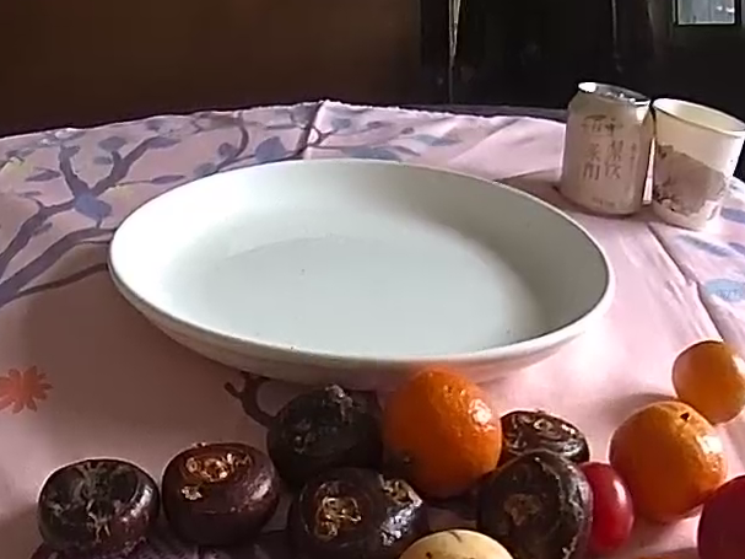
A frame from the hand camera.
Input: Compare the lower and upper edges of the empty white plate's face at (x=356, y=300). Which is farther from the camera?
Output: upper
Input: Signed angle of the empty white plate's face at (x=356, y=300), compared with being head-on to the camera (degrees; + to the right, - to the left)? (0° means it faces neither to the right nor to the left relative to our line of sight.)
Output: 5
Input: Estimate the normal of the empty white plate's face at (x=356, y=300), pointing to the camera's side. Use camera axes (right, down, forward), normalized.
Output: x=0.05, y=-0.88, z=-0.46
